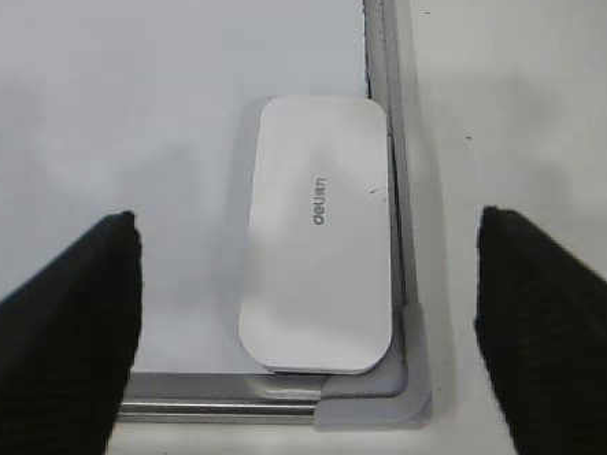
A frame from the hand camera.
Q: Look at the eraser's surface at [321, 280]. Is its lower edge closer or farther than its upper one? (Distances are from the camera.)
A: closer
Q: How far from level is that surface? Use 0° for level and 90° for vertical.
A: 6°
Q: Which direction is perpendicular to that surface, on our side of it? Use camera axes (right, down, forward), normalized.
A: x=-0.01, y=-0.35, z=-0.94
